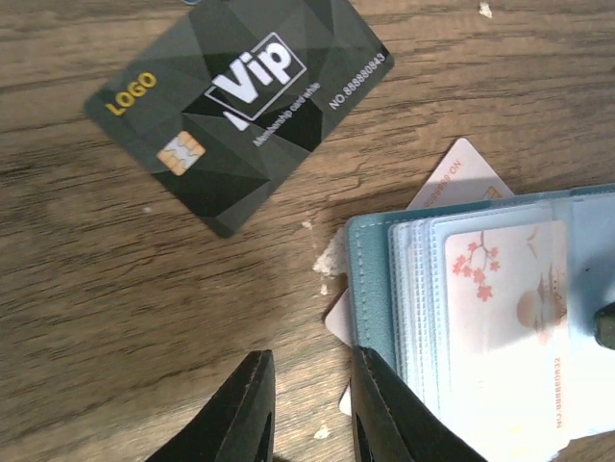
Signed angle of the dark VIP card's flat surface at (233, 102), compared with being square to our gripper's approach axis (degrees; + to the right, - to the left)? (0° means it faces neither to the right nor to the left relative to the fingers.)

20

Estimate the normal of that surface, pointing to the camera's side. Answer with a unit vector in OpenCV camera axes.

[0.31, 0.01, -0.95]

